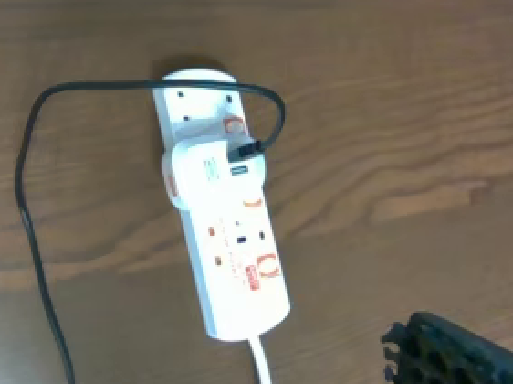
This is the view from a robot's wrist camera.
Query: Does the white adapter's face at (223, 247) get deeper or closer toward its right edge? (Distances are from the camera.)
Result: Deeper
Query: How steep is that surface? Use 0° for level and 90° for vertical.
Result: 2°
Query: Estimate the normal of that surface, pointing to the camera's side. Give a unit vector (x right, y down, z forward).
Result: (0.44, -0.10, -0.89)
